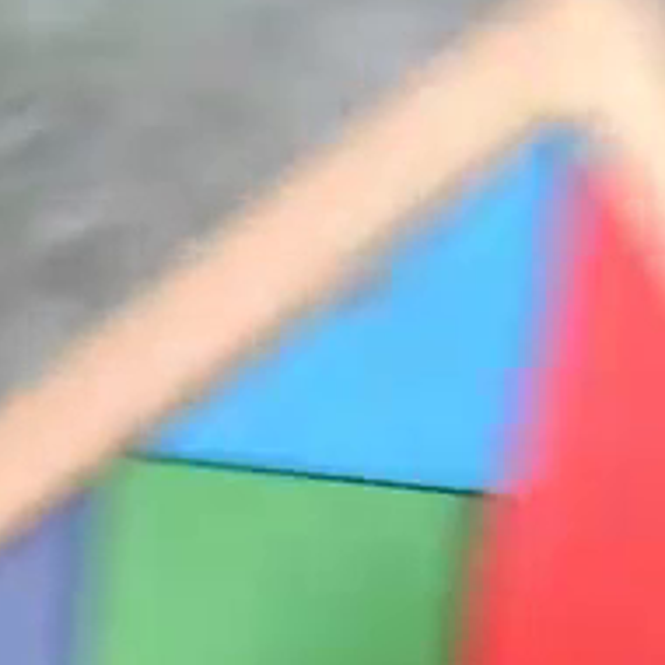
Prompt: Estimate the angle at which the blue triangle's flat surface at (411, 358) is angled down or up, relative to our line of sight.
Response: 0°

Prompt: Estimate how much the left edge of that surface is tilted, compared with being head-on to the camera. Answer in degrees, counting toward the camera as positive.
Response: 3

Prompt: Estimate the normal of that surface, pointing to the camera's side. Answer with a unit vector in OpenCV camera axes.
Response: (0.00, -0.02, -1.00)

